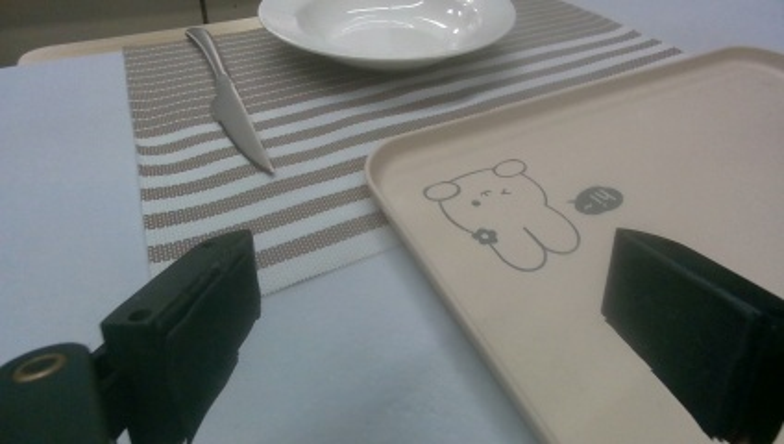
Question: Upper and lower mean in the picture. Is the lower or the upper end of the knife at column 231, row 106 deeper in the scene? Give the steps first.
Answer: Ends: lower column 260, row 177; upper column 199, row 25
Axis, upper to lower (right, down, forward): [0.44, 0.66, -0.61]
Result: Upper

